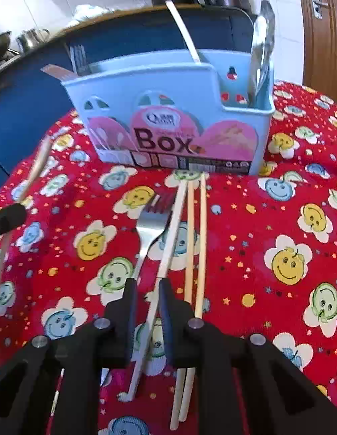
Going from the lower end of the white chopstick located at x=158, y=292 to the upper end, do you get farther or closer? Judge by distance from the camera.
Farther.

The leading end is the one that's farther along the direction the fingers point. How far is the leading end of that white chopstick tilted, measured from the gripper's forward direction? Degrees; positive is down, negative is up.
-50

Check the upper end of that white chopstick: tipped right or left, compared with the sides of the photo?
Right.

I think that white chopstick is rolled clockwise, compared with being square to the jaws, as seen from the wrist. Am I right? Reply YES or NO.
YES

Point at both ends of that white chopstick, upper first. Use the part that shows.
x=183, y=180 and x=128, y=401

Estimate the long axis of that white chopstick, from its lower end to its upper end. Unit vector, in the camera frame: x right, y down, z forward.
(0.20, -0.84, 0.50)

